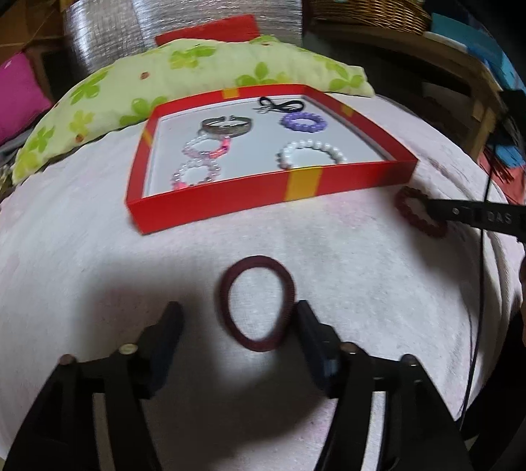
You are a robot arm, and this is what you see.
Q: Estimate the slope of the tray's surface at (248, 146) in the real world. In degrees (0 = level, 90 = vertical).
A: 2 deg
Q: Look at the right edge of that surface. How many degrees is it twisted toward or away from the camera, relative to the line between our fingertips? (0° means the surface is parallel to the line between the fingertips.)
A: 6 deg toward
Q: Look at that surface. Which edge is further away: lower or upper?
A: Upper
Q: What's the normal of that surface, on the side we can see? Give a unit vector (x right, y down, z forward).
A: x=0.01, y=-0.62, z=-0.78
